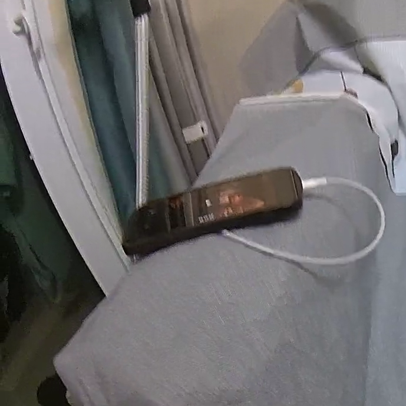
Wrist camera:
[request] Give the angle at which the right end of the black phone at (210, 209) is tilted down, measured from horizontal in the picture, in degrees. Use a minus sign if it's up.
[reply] -15
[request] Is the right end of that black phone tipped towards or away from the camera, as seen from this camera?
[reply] towards
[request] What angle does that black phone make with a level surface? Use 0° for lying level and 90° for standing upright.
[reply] 8 deg
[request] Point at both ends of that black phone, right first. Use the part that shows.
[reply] (302, 187) and (121, 237)
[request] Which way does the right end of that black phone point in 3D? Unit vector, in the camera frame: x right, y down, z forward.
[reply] (0.96, -0.22, -0.16)
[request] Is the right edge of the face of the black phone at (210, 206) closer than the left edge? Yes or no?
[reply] yes
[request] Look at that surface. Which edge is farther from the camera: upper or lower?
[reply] upper
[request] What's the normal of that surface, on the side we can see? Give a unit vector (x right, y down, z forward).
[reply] (-0.27, -0.84, -0.47)
